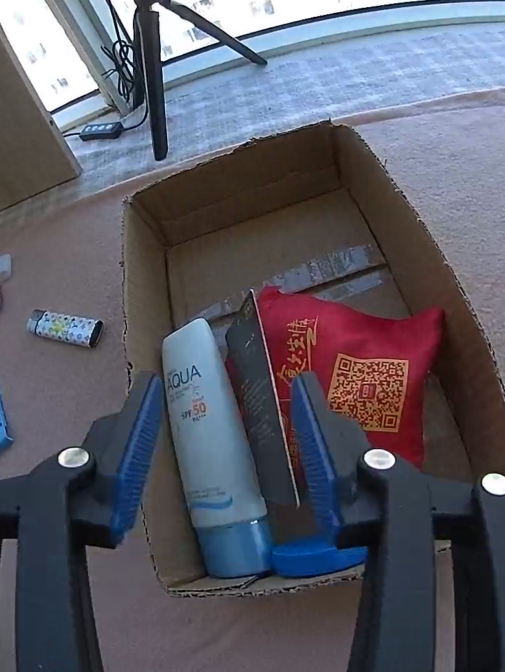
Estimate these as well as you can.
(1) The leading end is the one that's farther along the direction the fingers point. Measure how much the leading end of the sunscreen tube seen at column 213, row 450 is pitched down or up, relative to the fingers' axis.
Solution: Up by 45 deg.
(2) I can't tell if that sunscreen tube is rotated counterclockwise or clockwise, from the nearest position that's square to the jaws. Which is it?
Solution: Counterclockwise.
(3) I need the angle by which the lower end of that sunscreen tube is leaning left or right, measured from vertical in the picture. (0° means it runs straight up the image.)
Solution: Right by 12 deg.
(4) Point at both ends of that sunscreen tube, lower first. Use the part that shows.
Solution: column 242, row 577 and column 186, row 320
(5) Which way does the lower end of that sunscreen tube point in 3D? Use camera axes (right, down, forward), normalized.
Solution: (0.24, 0.91, -0.35)
